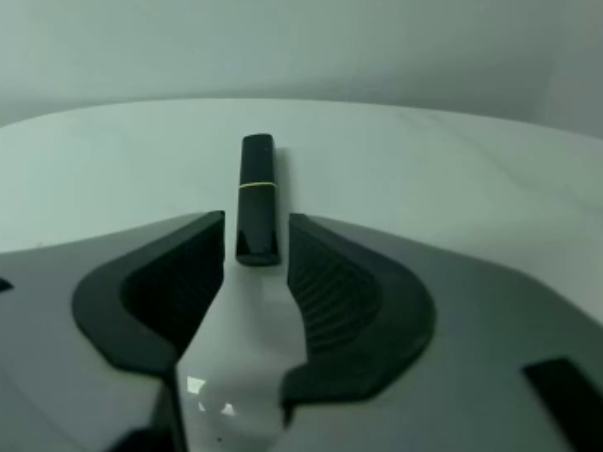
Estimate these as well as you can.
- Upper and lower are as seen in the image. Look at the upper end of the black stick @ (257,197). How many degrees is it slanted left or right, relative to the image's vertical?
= 1 degree right
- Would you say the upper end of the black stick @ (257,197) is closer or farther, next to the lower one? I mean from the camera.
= Farther
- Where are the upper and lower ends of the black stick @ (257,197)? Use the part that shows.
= (259,133) and (256,265)
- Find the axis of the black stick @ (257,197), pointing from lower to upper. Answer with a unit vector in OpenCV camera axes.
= x=-0.08, y=-0.94, z=0.34
